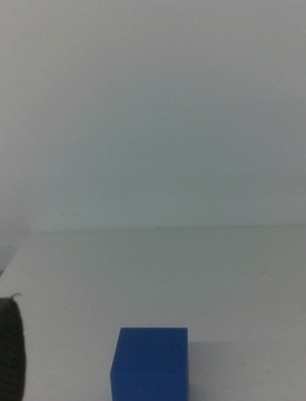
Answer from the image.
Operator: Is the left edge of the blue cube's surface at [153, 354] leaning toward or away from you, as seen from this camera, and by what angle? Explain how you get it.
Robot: Normal (right, down, forward): (-0.06, -0.88, -0.47)
Result: 5° away
